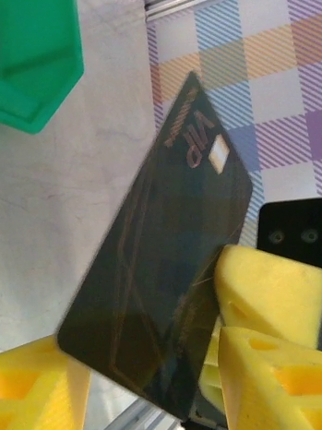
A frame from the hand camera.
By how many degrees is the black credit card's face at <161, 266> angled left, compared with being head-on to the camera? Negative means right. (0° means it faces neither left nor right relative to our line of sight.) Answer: -51
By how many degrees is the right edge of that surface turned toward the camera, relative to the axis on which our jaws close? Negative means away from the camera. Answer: -50
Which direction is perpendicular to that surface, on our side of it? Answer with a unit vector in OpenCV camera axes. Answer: x=0.78, y=-0.06, z=-0.62
